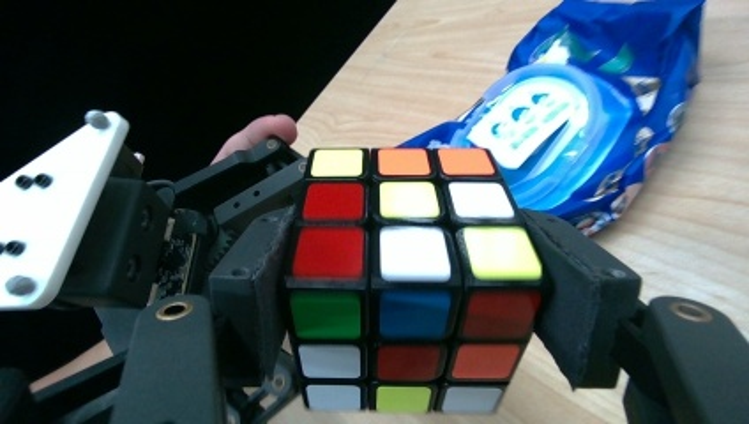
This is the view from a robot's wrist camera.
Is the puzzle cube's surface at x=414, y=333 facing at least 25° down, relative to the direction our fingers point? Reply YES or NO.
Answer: NO
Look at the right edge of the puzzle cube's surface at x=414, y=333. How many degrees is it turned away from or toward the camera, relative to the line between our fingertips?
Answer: 1° away from the camera.
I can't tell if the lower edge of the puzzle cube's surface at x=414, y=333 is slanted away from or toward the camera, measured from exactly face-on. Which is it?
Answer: Away from the camera.
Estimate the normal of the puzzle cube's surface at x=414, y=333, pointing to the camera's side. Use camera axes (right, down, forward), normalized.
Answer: [0.02, 0.55, -0.84]
